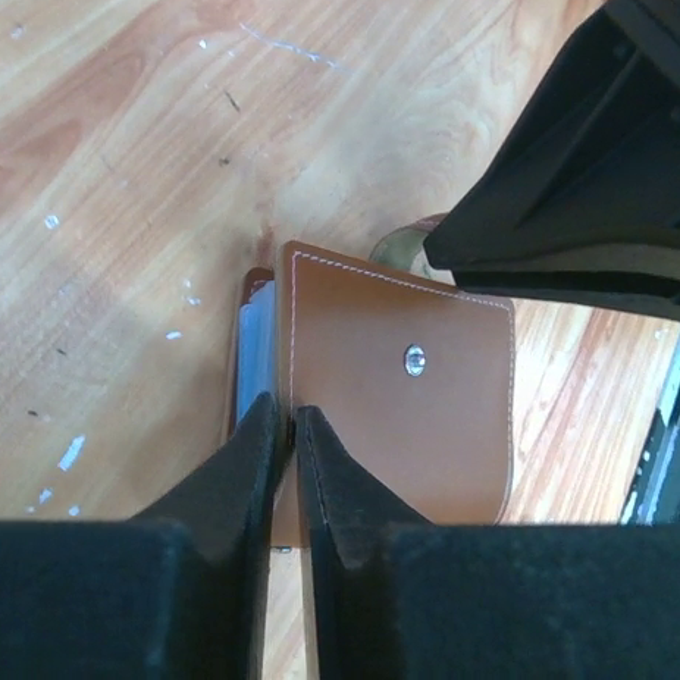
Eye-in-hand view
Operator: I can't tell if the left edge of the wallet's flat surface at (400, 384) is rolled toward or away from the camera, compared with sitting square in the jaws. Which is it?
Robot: toward
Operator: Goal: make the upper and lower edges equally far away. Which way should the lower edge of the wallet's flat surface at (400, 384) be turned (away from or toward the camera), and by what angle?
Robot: turn it away from the camera by 3°
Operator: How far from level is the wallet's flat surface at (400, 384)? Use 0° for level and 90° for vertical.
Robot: 2°
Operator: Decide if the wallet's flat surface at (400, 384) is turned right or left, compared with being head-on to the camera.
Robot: right
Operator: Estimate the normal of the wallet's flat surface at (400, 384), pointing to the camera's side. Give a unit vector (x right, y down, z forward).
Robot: [0.66, -0.09, -0.75]
